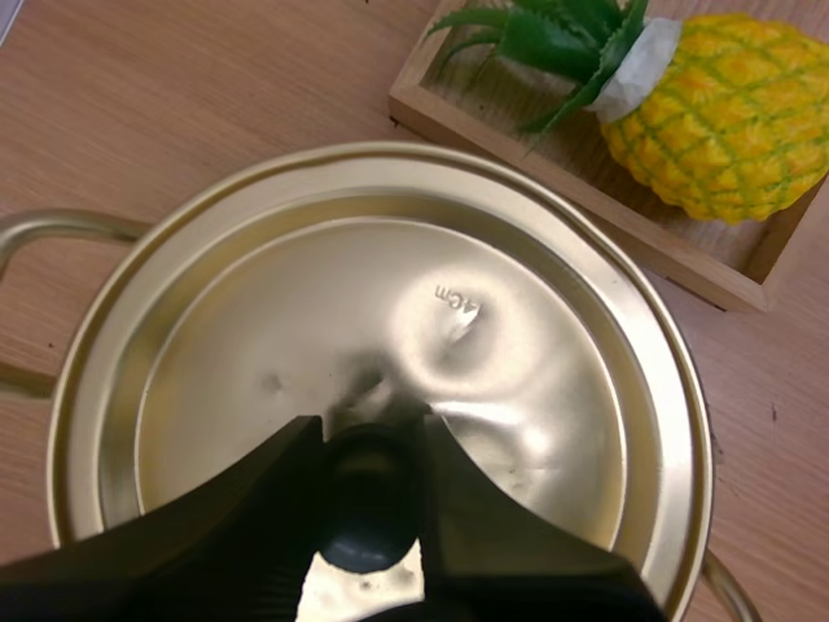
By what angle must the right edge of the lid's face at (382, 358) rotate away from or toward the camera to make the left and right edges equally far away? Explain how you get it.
Normal (right, down, forward): x=-0.03, y=0.04, z=-1.00
Result: turn it away from the camera by 5°
